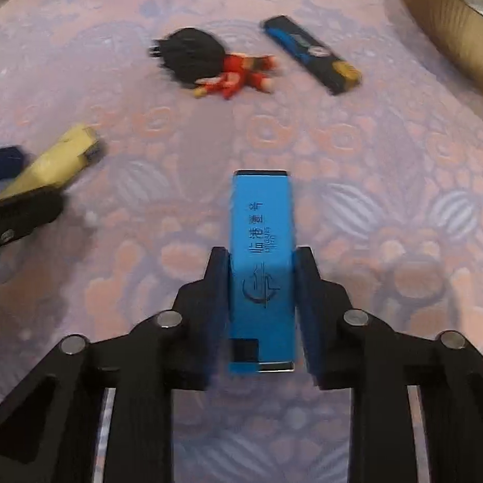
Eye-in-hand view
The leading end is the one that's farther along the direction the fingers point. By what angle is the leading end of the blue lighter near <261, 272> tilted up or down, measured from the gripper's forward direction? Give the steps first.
Ends: upper <259, 170>; lower <262, 372>
Axis, lower to upper (right, down, forward): (0.01, -0.94, 0.33)
Fingers: (0.04, -0.45, 0.89)
Result: 44° up
